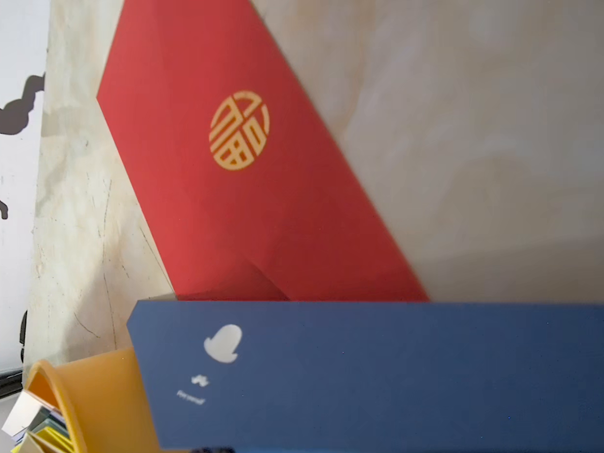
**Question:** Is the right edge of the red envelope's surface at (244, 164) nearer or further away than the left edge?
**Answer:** nearer

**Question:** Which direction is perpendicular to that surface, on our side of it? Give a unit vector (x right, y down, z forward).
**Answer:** [-0.56, 0.07, -0.83]

